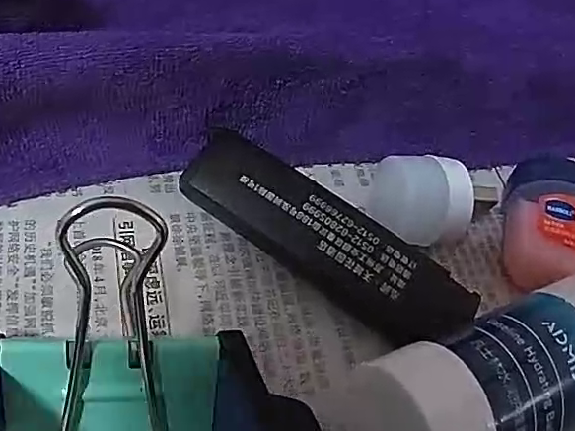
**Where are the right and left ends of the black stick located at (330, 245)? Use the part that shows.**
(463, 339) and (194, 154)

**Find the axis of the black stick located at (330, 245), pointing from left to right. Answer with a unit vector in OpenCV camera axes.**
[0.82, 0.55, -0.14]

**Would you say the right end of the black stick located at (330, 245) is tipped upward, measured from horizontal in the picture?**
nope

